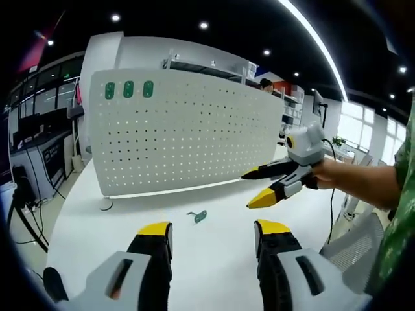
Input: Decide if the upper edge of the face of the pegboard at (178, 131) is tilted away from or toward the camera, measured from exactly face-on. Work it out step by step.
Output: Normal (right, down, forward): [0.43, 0.35, -0.83]
Result: Toward
